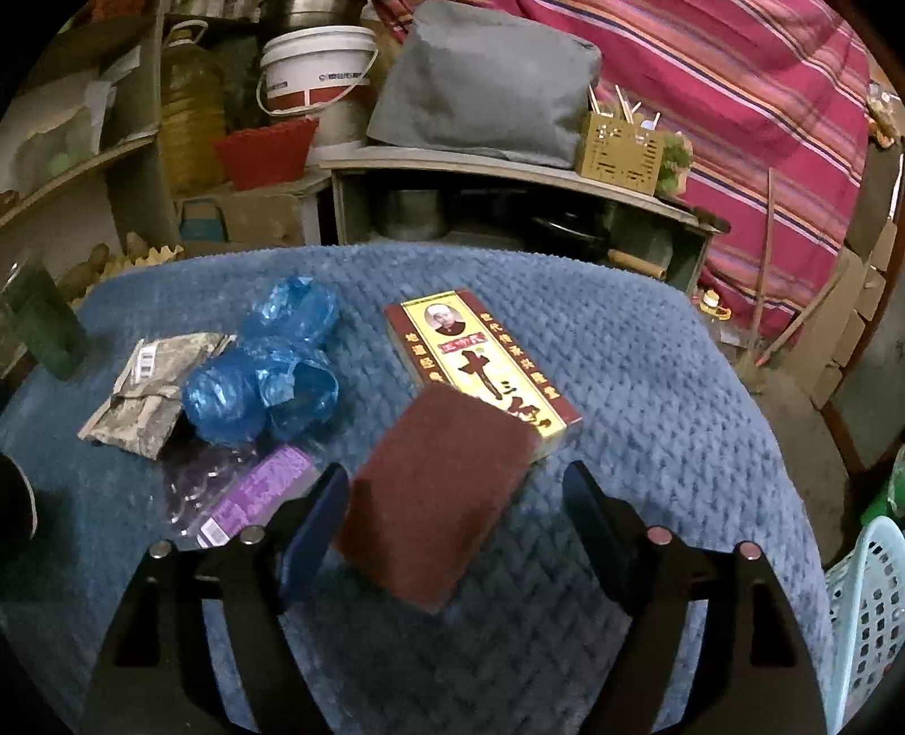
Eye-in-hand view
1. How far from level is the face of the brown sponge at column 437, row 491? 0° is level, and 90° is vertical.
12°
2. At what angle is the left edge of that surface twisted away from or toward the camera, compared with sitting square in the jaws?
5° away
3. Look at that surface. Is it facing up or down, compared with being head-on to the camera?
up
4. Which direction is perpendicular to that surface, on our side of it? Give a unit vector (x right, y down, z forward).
[-0.08, -0.58, -0.81]
